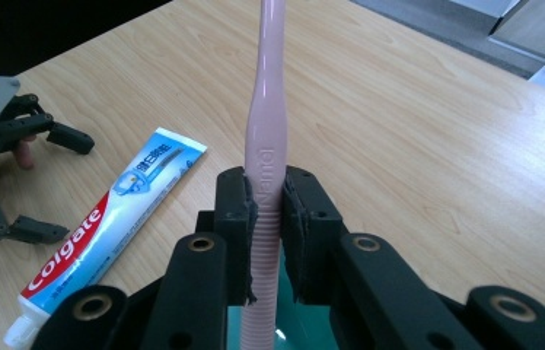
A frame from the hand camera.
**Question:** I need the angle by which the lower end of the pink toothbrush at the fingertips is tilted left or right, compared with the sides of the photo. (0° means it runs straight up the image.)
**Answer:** 1 degree left

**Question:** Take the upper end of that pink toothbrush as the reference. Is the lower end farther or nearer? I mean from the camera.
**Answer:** farther

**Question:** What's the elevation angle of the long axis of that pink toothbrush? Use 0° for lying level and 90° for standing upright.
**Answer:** 41 degrees

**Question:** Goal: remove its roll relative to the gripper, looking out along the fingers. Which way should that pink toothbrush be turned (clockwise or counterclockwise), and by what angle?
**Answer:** 0 degrees

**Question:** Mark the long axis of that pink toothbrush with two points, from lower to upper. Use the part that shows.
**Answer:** <263, 349> and <270, 0>

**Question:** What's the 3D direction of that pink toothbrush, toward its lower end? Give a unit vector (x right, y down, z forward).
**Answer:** x=-0.02, y=0.99, z=0.14

